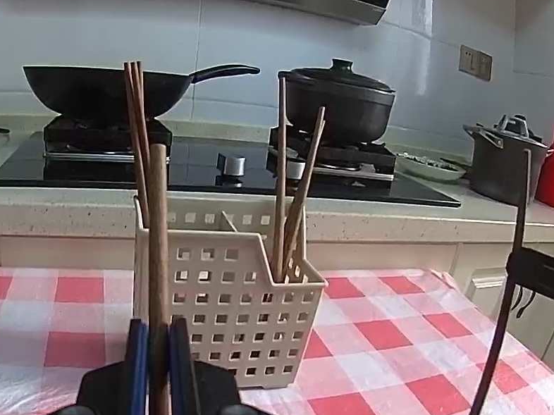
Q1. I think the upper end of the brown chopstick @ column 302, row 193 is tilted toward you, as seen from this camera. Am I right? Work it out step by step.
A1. Ends: upper column 323, row 106; lower column 277, row 279
Axis, lower to upper (right, down, forward): (0.27, -0.94, 0.20)
Result: no

